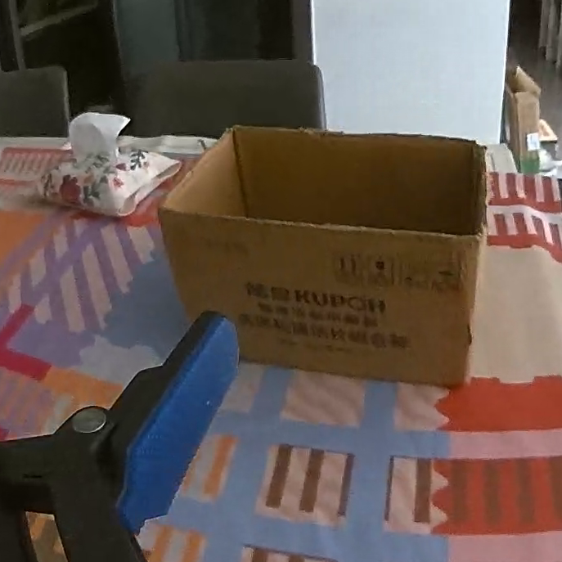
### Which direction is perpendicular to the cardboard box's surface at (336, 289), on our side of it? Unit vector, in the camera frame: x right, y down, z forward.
[-0.33, 0.65, -0.69]

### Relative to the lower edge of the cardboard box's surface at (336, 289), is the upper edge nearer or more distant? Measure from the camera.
Nearer.

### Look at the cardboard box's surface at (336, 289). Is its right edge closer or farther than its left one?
Closer.

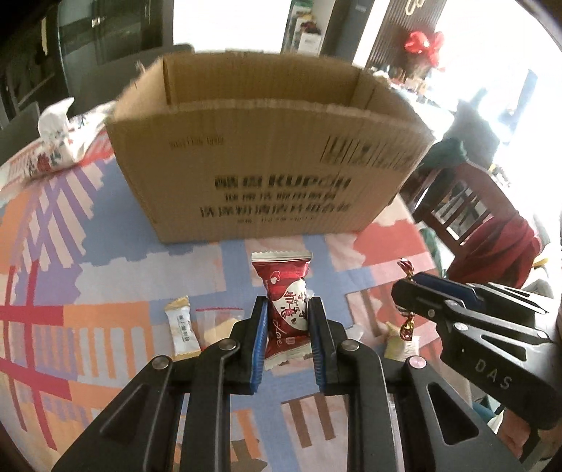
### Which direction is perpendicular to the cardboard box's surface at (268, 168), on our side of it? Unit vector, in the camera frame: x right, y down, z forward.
[0.14, 0.87, -0.46]

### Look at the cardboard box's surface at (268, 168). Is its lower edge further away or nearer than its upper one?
Further away.

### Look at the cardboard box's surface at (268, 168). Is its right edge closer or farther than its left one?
Farther.

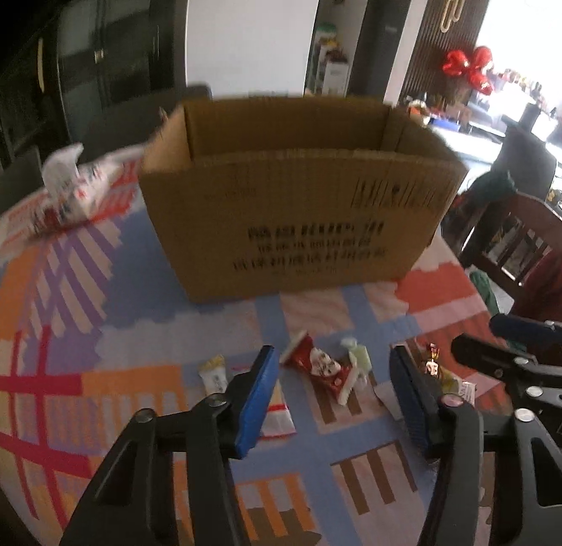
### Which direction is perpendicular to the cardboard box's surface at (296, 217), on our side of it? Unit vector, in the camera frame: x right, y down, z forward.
[0.13, 0.81, -0.57]

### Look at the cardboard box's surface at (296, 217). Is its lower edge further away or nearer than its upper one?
Further away.

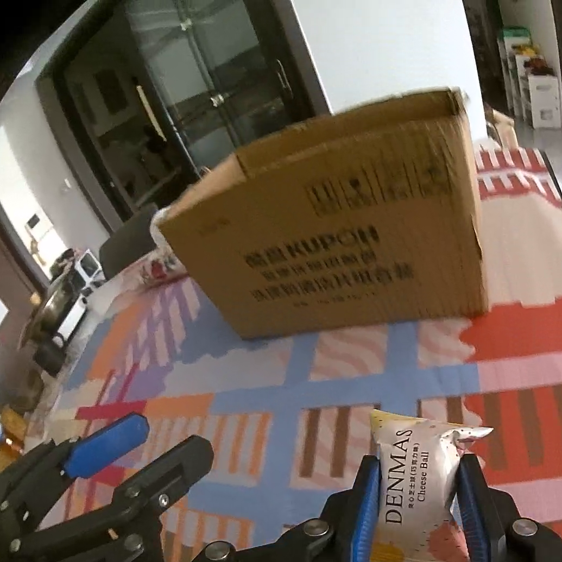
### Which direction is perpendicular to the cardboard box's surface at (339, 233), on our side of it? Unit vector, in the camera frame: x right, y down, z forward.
[-0.32, 0.68, -0.66]

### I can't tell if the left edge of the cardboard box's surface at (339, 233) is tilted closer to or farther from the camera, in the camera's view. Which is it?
Farther from the camera.

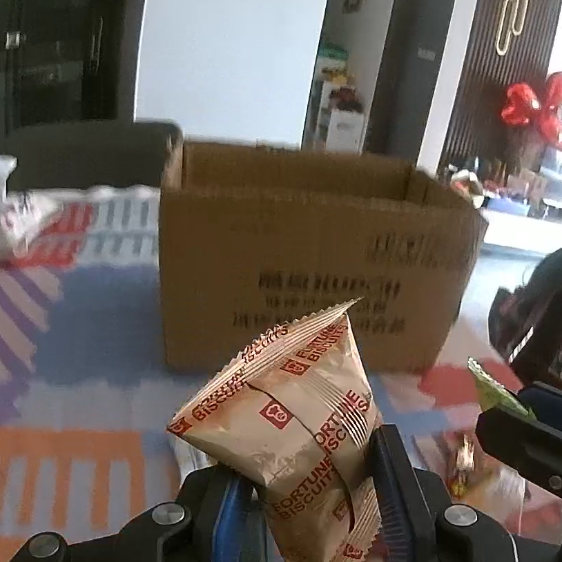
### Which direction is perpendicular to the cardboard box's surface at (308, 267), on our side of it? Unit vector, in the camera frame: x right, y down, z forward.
[0.11, 0.53, -0.84]

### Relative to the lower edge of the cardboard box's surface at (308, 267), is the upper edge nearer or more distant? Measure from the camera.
Nearer.

